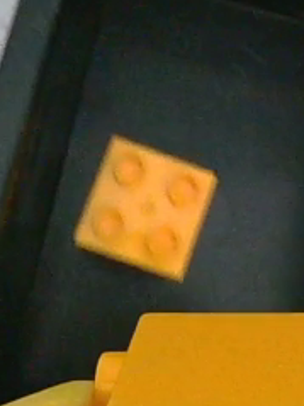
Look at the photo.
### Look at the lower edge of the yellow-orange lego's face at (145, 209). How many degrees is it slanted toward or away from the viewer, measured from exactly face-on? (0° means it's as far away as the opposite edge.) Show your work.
Normal (right, down, forward): x=0.04, y=-0.10, z=-0.99
Result: toward the viewer by 5°

